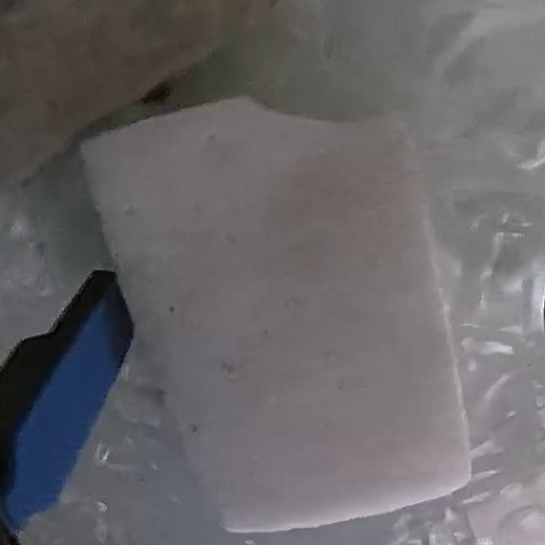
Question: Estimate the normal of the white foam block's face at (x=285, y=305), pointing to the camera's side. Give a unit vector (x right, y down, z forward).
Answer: (-0.03, 0.25, -0.97)

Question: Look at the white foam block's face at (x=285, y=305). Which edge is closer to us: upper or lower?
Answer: Upper

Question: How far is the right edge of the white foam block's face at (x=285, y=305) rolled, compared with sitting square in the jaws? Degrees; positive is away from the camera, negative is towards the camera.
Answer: 5

